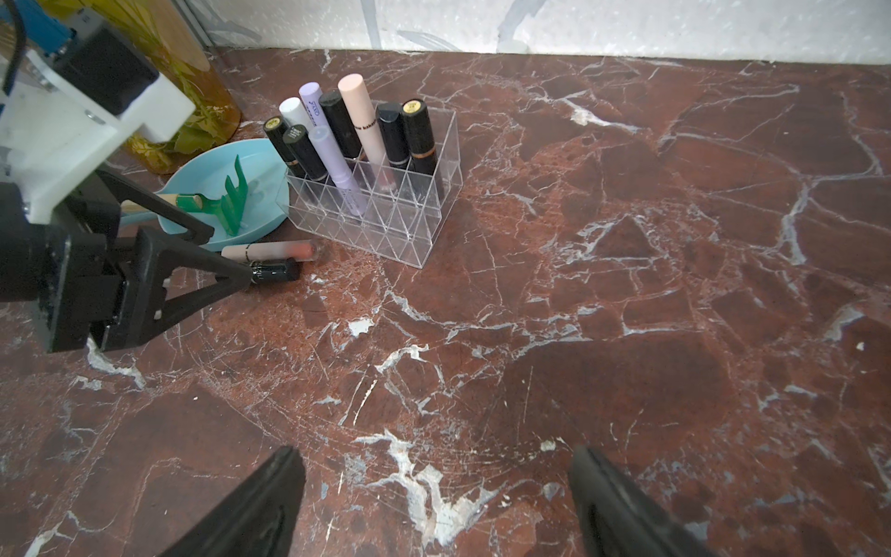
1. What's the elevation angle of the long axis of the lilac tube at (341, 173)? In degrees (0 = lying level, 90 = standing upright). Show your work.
Ends: lower (362, 215); upper (316, 127)
Axis, upper to lower (right, down, forward): [0.20, 0.58, 0.79]
Up: [-0.14, -0.49, -0.86]
Result: 83°
